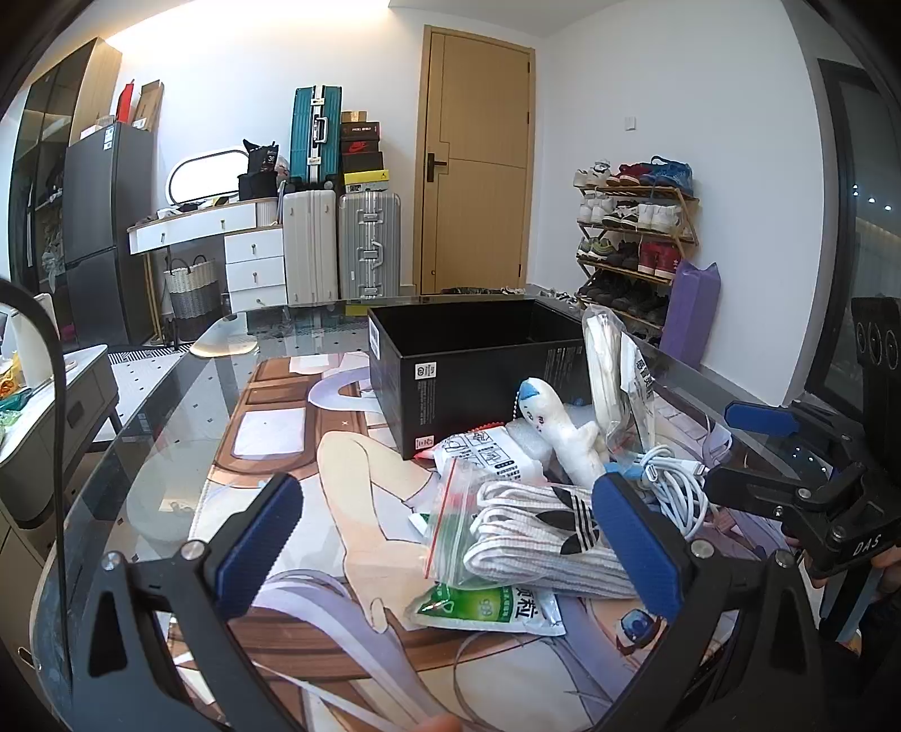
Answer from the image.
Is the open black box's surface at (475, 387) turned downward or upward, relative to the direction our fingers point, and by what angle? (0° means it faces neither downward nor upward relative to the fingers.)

downward by 9°

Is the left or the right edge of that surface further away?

the right edge

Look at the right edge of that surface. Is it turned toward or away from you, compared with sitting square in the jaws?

away from me

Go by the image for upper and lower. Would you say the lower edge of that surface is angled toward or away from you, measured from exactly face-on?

away from me

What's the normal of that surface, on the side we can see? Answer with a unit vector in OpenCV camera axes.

x=0.36, y=0.36, z=-0.86

